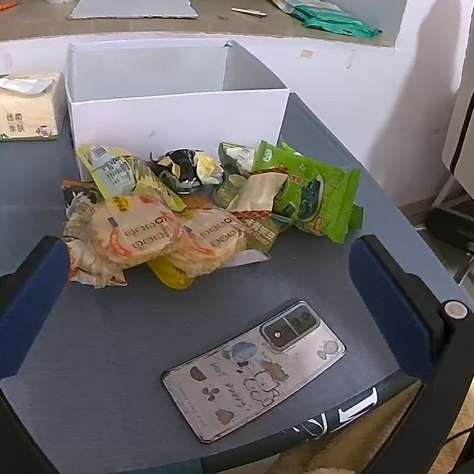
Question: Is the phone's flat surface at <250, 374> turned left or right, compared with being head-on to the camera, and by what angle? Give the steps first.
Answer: Normal (right, down, forward): (0.18, -0.61, -0.77)
Result: 13 deg right.

